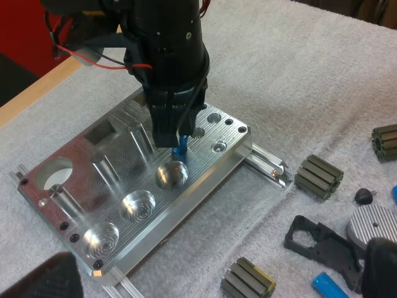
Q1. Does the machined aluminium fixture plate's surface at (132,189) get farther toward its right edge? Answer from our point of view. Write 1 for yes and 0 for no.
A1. 0

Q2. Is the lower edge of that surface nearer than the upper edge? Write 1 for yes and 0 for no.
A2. 1

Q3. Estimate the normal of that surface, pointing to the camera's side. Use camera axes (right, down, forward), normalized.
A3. [-0.19, -0.59, -0.79]

